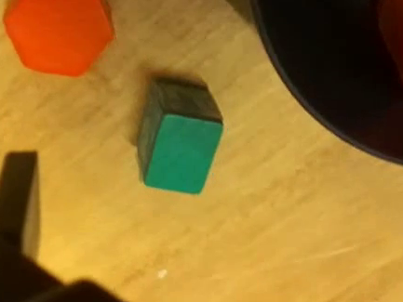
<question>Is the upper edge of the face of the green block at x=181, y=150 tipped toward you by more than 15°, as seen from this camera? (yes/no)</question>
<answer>Yes</answer>
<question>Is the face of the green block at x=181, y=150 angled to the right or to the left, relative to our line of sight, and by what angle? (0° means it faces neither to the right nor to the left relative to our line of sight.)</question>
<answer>6° right</answer>
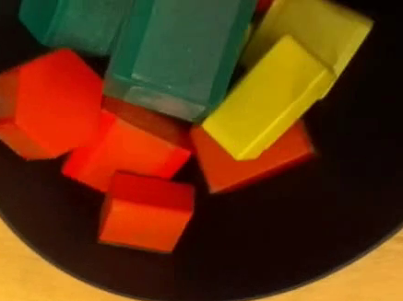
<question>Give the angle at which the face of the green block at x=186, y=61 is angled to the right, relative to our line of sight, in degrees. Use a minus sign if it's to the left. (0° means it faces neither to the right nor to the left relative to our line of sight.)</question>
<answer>9</answer>
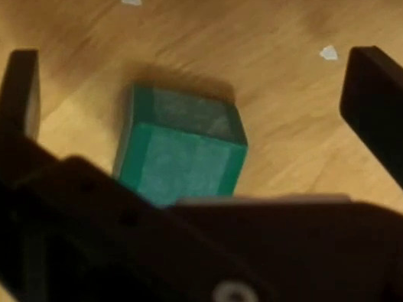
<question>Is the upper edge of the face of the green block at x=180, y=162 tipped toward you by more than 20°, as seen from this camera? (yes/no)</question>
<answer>Yes</answer>
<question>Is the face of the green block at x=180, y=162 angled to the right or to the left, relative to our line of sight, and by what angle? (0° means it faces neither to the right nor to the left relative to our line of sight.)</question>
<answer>6° right</answer>
